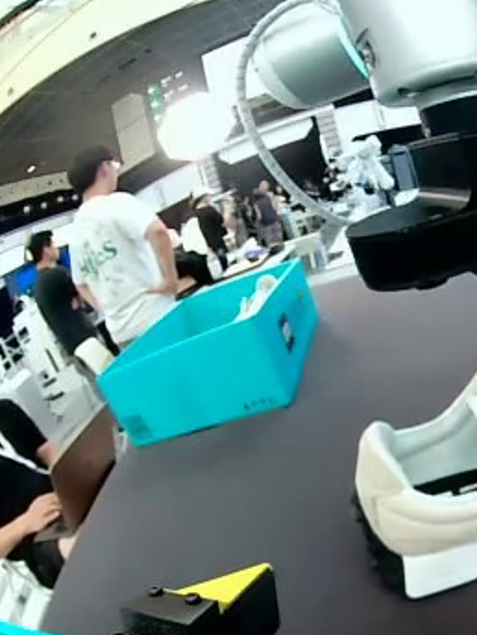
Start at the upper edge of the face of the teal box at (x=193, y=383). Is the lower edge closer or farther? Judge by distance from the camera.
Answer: Farther.
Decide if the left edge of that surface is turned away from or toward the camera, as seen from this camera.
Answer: Away from the camera.
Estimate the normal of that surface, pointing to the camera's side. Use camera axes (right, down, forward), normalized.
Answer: x=-0.27, y=0.36, z=-0.89
